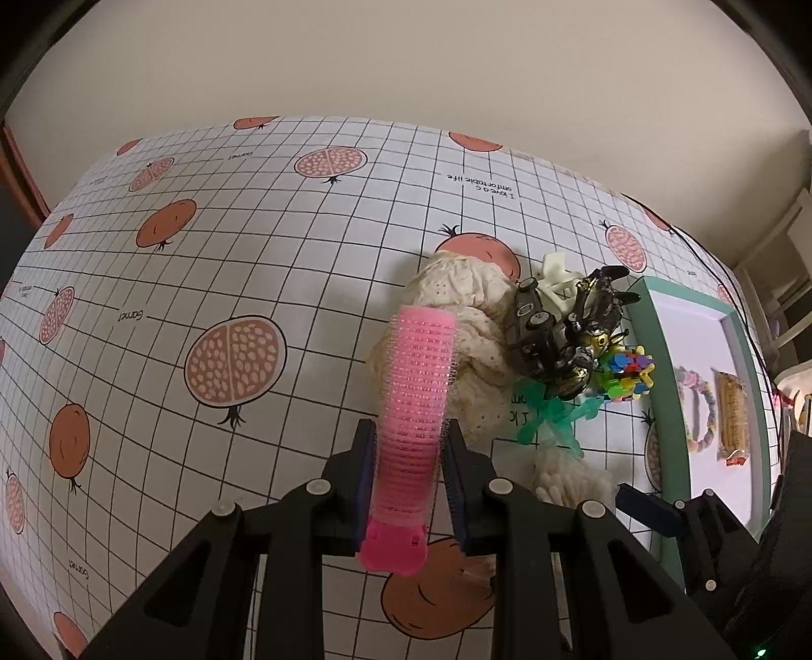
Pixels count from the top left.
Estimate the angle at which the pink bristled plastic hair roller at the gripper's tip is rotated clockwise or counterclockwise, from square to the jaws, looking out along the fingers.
clockwise by 7 degrees
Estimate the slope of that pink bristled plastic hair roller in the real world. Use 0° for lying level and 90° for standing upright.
25 degrees
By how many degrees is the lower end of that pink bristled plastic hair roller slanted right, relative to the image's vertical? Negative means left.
-8
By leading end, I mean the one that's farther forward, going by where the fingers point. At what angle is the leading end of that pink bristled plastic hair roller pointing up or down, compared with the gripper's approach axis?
up by 75 degrees
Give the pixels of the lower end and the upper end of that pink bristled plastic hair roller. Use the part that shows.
(390, 573) and (427, 307)
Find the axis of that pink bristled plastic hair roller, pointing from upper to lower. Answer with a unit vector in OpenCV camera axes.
(-0.13, 0.99, -0.07)
